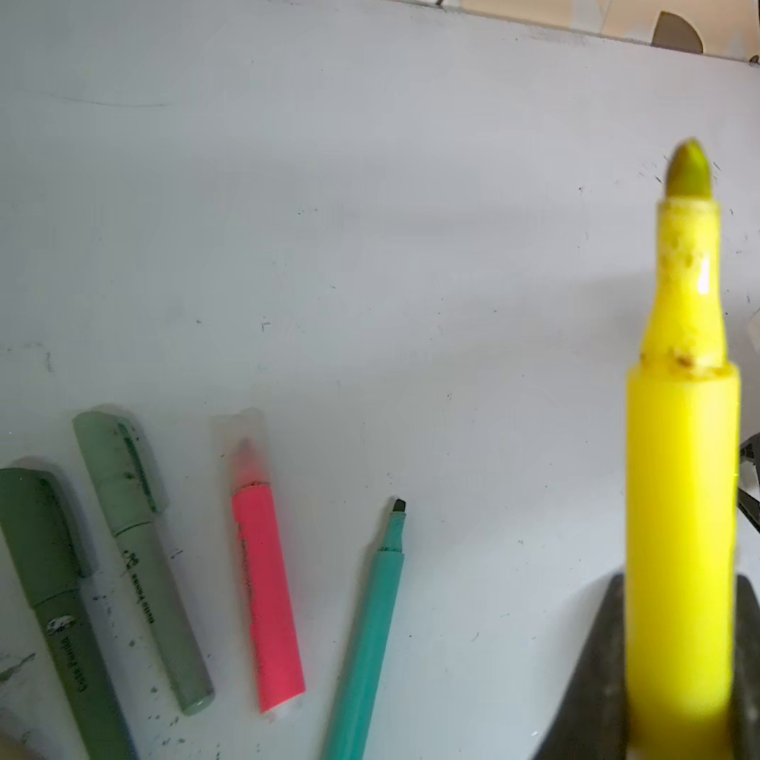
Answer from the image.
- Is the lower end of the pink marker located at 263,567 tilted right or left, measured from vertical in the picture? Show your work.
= Ends: lower 284,705; upper 244,440
Result: right
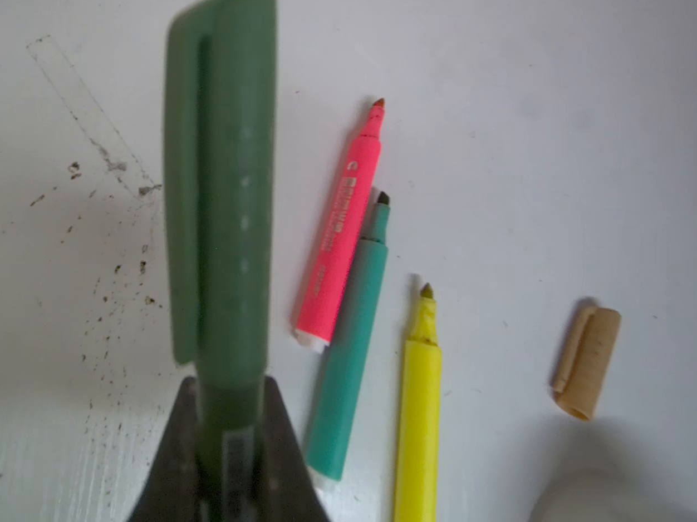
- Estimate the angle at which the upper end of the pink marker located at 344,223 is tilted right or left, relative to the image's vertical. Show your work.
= Ends: upper 378,98; lower 309,348
Result: 15° right
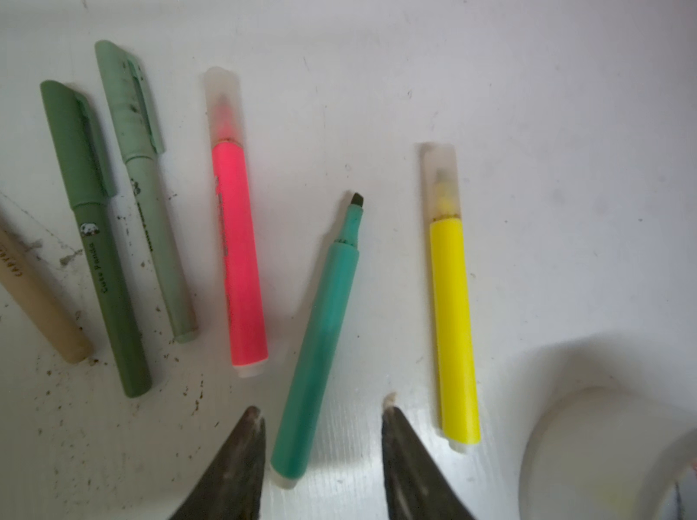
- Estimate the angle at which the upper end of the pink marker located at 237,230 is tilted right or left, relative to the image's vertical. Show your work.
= Ends: upper 219,67; lower 252,375
Result: 6° left
